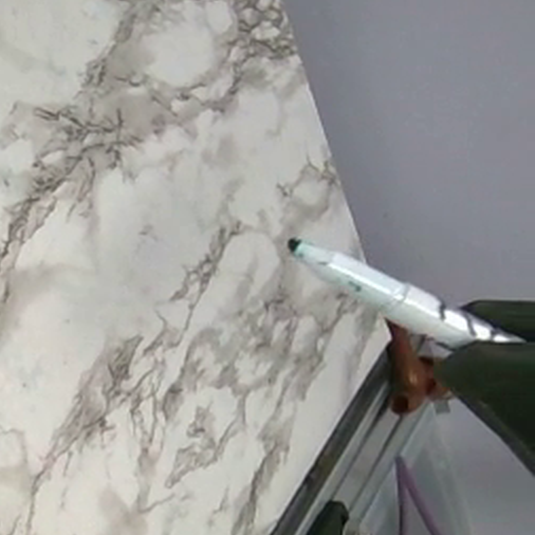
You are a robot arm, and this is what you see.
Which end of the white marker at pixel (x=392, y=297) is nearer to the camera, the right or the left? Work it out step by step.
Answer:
Ends: right (x=509, y=356); left (x=287, y=245)
Axis, left to right (right, down, forward): (0.84, 0.48, 0.27)
Result: Left.
